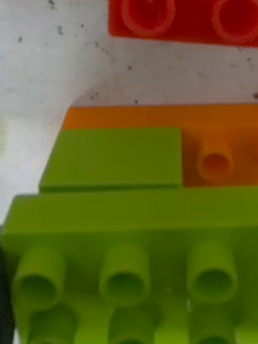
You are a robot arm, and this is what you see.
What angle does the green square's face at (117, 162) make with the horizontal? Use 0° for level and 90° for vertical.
89 degrees
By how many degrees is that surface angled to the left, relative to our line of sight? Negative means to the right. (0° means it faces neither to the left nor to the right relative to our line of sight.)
6
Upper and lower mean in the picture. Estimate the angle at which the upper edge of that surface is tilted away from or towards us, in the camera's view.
away by 51 degrees
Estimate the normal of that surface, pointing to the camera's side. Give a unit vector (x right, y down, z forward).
(-0.06, -0.76, -0.64)
